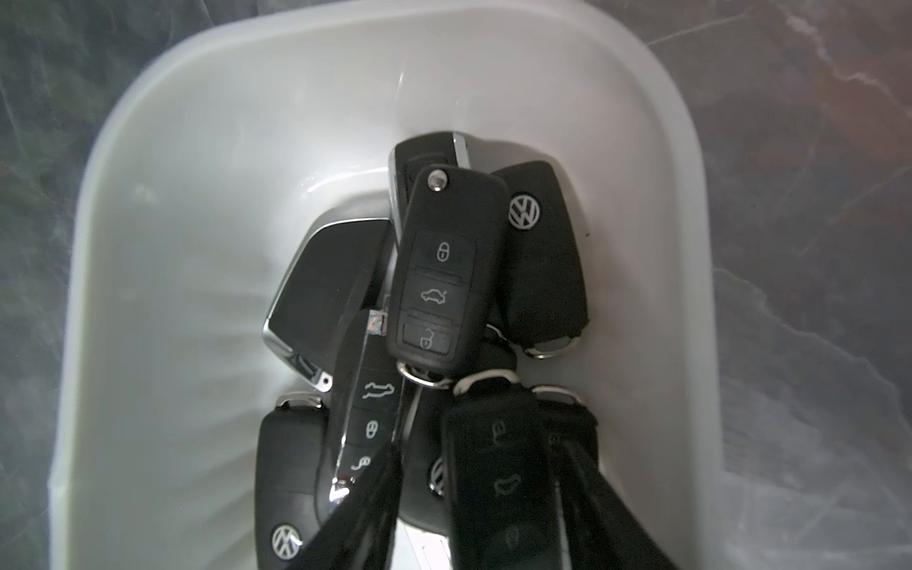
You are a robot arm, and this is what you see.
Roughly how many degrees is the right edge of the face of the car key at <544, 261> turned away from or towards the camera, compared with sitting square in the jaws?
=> towards by 1°
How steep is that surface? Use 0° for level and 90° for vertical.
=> 7°
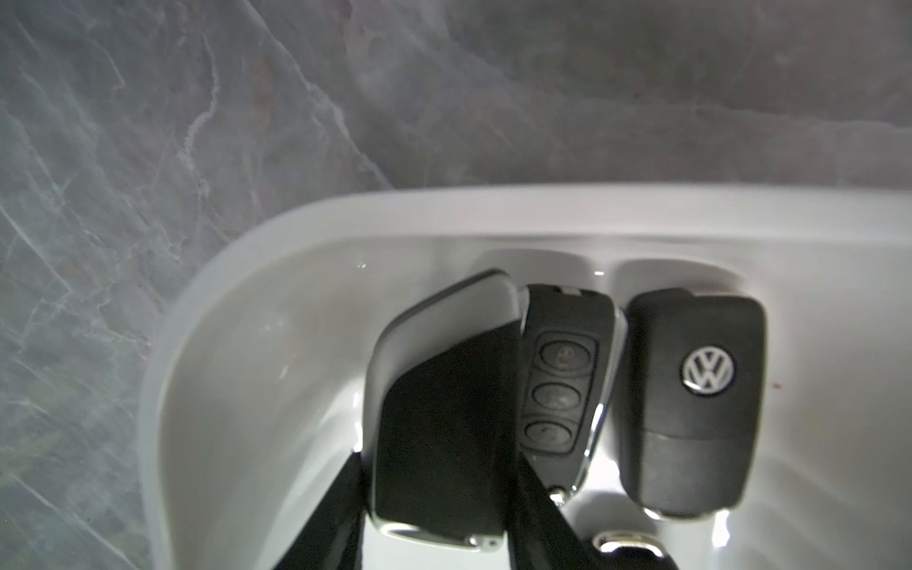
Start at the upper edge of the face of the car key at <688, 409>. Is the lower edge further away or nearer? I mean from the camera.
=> further away
